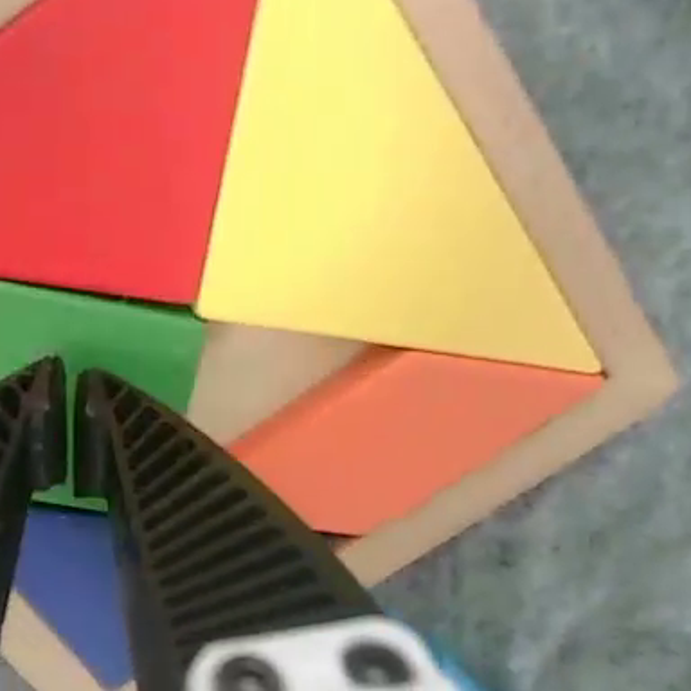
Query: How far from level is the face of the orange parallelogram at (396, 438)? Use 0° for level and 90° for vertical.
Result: 1 degree
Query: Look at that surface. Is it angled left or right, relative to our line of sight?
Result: right
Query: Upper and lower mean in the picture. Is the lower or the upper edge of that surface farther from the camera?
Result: lower
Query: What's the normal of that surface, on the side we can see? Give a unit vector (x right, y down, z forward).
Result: (0.31, 0.36, -0.88)
